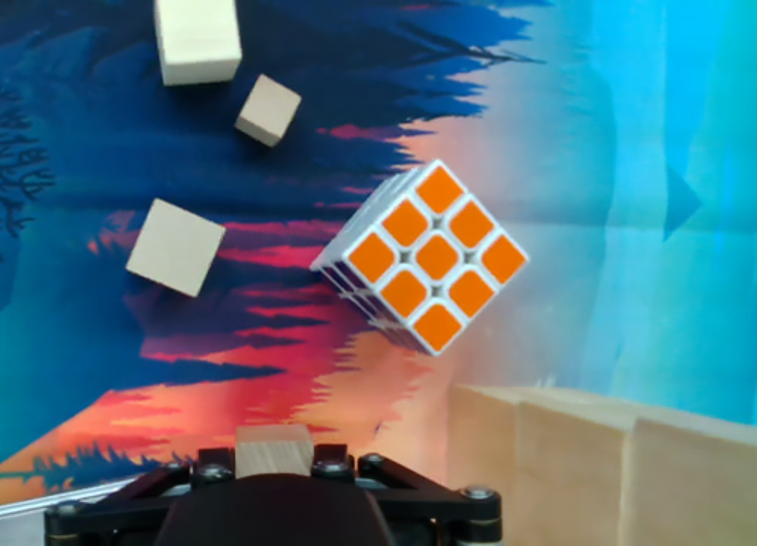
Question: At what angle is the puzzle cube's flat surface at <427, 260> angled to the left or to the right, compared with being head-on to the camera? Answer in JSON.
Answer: {"direction": "right", "degrees": 22}

